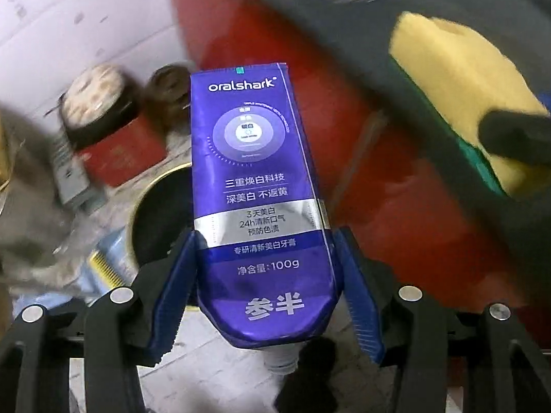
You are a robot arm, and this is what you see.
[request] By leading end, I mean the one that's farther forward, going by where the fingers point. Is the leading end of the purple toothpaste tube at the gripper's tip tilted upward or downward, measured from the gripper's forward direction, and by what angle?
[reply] upward by 41°
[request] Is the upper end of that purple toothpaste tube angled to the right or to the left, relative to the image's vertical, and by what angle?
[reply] to the left by 7°
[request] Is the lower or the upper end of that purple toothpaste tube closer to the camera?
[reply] the lower end
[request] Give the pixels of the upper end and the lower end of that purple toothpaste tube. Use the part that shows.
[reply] (240,65) and (277,356)
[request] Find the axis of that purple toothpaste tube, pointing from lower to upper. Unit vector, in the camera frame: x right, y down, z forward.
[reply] [-0.14, -0.90, 0.40]
